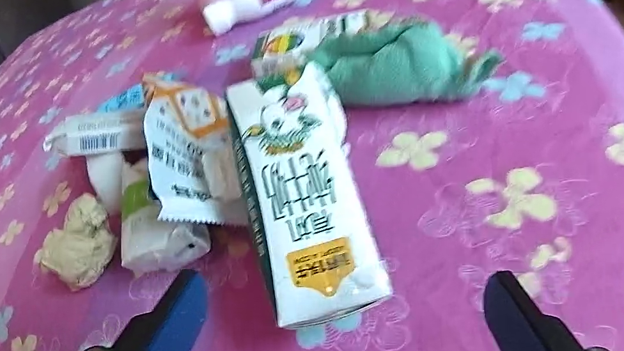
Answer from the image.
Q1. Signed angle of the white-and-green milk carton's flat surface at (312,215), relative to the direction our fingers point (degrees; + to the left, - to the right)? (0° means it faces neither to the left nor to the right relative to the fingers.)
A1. 3

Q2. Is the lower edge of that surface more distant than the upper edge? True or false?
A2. False.

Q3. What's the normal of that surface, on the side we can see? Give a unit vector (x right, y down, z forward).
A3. (-0.10, -0.33, -0.94)

